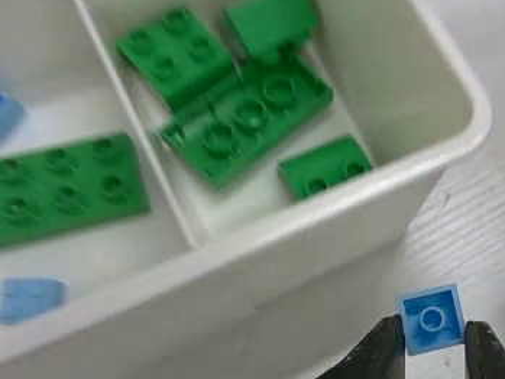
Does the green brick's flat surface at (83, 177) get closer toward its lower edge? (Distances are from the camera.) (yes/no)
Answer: Yes
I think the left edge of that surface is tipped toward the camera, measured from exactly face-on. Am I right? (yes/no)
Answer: No
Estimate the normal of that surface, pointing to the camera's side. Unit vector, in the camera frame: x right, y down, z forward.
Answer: [-0.14, -0.38, -0.92]
